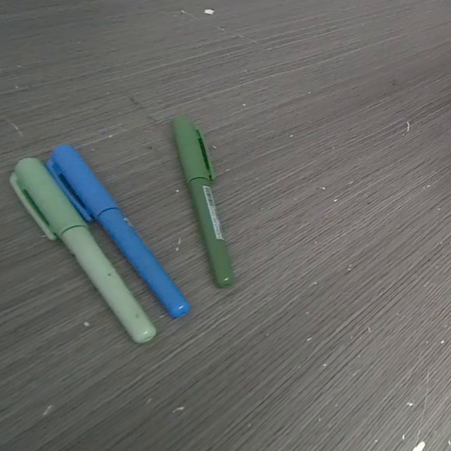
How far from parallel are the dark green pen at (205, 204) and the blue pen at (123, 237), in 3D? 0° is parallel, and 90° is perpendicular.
20 degrees

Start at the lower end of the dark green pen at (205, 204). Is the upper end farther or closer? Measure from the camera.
farther

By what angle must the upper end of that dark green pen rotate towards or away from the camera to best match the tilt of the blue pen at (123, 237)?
turn it towards the camera by 2 degrees

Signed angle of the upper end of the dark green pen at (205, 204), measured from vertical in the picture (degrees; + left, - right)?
14

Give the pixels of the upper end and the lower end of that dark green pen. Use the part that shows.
(183, 117) and (225, 287)

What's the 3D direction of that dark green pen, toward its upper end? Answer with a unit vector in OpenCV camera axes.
x=-0.19, y=-0.80, z=0.57

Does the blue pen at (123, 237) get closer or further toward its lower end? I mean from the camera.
closer

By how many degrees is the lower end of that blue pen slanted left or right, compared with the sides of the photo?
right by 39 degrees

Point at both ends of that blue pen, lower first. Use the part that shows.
(185, 313) and (51, 149)

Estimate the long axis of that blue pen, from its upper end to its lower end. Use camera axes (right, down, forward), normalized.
x=0.51, y=0.68, z=-0.54

